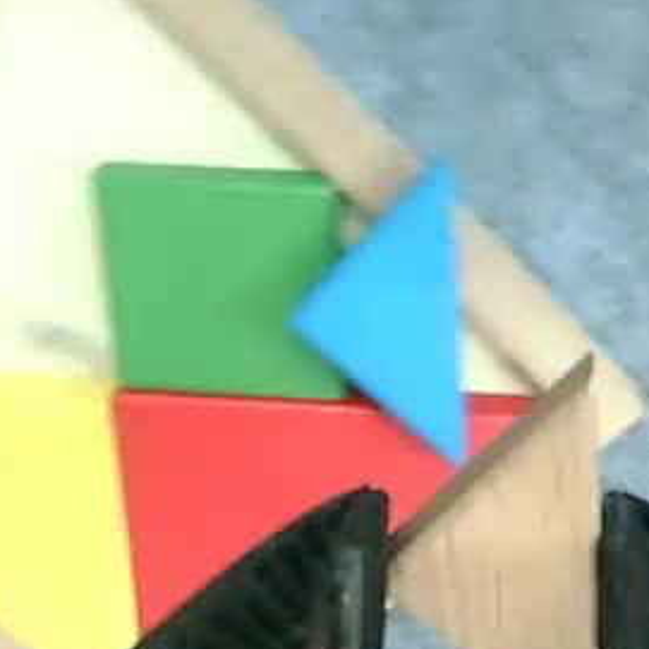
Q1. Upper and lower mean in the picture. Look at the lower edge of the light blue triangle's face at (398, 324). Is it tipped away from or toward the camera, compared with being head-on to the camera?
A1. away from the camera

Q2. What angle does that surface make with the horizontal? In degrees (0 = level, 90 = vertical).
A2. 15°

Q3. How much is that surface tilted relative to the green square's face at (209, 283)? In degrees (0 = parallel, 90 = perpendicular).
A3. 15°

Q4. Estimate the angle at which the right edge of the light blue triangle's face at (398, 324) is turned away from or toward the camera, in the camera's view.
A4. away from the camera by 3°

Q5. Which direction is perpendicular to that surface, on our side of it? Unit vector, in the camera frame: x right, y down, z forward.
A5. [-0.01, 0.15, -0.99]

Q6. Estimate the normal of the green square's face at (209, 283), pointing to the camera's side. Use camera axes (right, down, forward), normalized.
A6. [-0.14, 0.35, -0.93]

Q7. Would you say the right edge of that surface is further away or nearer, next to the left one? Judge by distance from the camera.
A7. nearer

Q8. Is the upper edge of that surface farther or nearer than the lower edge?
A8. nearer

